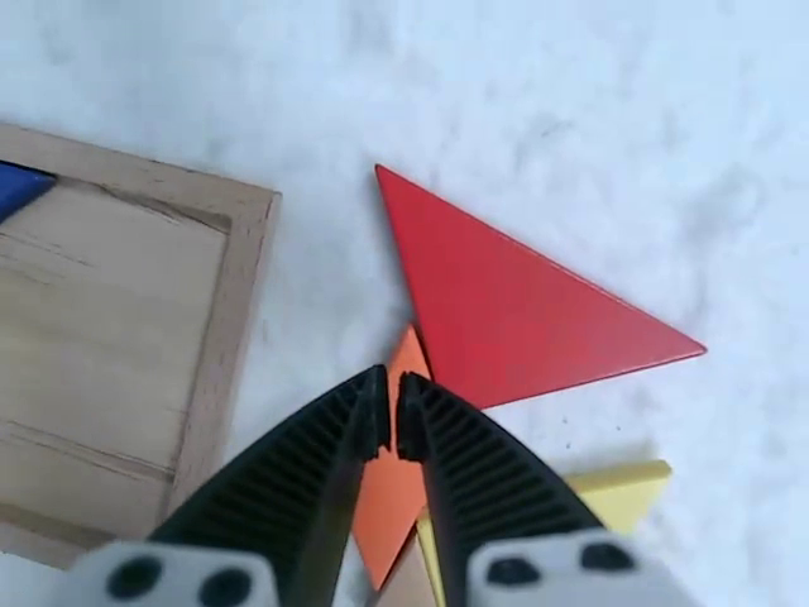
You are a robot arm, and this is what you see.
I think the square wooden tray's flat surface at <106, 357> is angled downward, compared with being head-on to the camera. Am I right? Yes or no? yes
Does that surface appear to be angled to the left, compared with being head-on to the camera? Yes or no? yes
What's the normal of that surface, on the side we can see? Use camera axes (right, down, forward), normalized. (-0.12, 0.13, -0.98)
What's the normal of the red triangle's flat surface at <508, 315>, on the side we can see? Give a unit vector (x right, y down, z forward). (-0.09, 0.12, -0.99)
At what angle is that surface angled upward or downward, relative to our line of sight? 8 degrees down
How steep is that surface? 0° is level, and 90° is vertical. 1 degree
